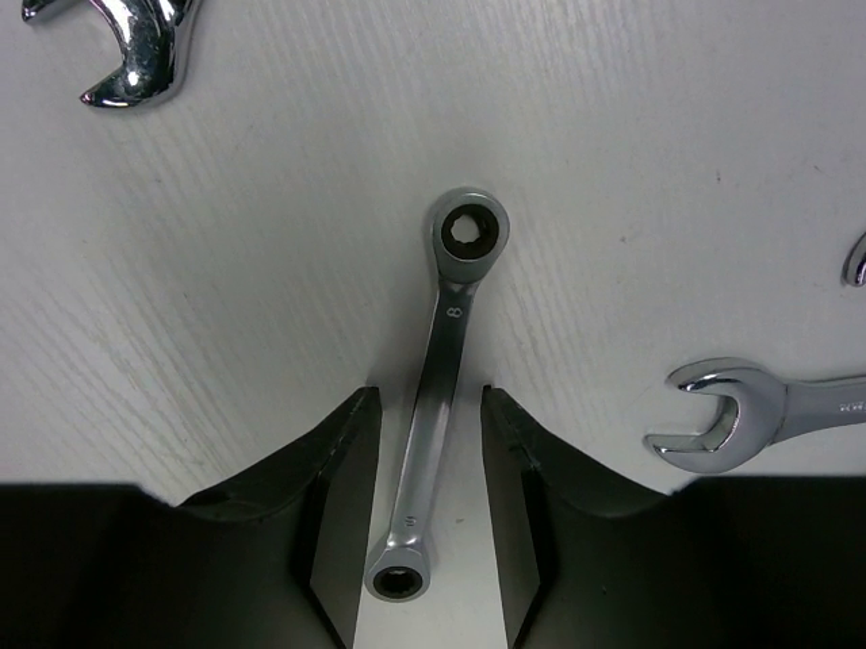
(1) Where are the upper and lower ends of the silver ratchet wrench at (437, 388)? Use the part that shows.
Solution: (477, 190) and (393, 602)
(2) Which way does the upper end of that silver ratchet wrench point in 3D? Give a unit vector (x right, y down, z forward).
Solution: (0.16, -0.88, -0.45)
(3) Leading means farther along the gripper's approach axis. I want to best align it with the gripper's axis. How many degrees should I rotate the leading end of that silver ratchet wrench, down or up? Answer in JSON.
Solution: {"turn": "down", "degrees": 68}
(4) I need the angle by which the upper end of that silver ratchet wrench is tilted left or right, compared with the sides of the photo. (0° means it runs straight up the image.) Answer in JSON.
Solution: {"direction": "right", "degrees": 11}
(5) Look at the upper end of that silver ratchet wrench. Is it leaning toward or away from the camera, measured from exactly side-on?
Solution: Toward
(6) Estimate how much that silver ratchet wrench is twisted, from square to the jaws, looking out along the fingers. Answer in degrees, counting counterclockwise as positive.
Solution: -11
